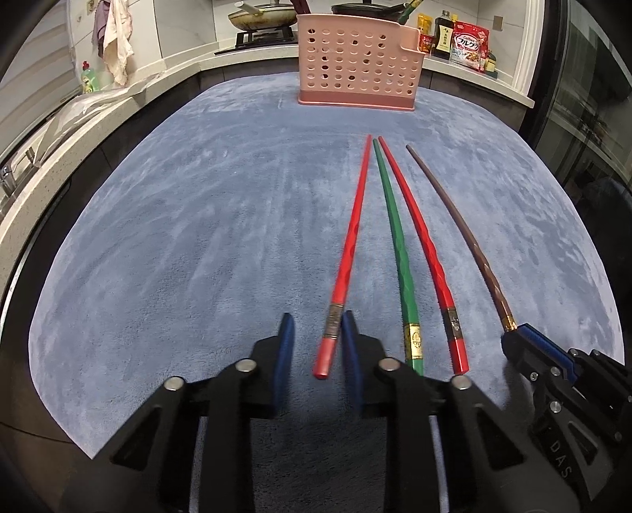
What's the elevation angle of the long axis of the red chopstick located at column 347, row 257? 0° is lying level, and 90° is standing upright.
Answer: 0 deg
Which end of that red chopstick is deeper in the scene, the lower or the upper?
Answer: The upper end
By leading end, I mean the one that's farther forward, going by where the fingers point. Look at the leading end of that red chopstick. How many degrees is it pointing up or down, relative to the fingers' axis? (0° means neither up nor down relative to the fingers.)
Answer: 39 deg up
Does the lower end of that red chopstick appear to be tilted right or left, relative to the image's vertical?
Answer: Left
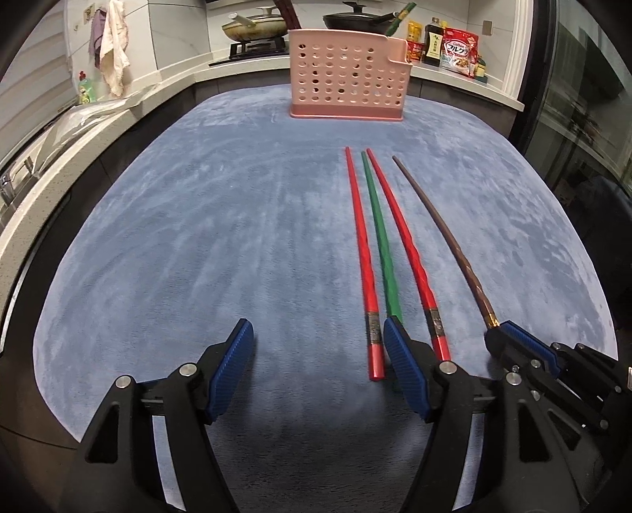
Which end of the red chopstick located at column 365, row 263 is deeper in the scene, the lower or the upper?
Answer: The upper end
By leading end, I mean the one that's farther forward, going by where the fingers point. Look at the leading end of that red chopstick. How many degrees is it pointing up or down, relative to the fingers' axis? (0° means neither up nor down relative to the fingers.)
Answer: 37 deg up
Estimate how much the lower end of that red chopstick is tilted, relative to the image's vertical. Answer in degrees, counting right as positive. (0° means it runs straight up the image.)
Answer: 7
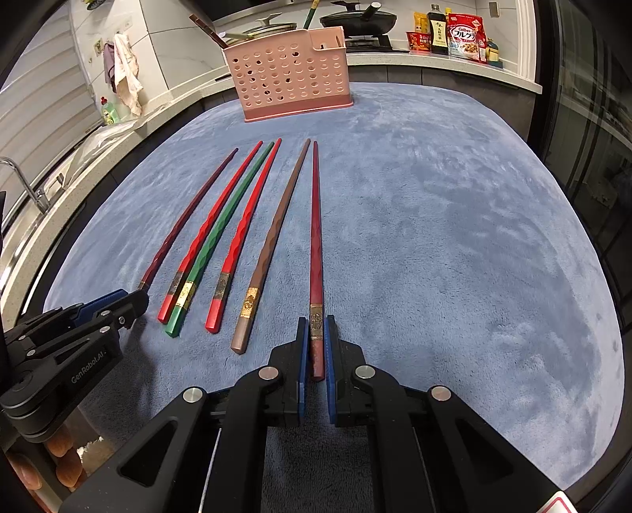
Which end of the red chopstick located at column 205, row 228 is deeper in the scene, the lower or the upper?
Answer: The upper end
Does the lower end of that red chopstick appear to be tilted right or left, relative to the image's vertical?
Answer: Left
